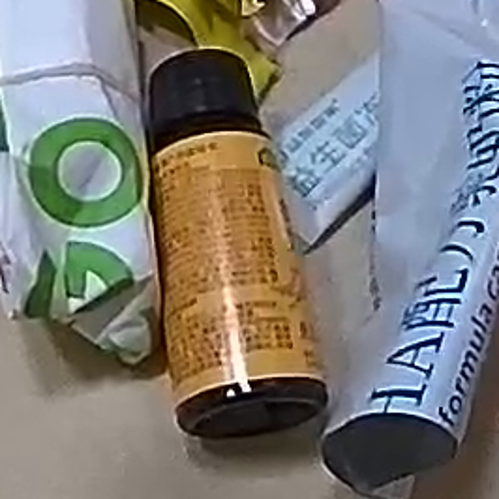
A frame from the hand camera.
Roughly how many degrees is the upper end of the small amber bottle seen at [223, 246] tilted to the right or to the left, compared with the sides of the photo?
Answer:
9 degrees left
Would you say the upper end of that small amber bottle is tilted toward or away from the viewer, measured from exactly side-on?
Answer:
away
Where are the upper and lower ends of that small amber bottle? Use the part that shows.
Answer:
[191, 49] and [254, 439]
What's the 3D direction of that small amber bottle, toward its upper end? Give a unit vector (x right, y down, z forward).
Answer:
[-0.16, -0.90, 0.41]
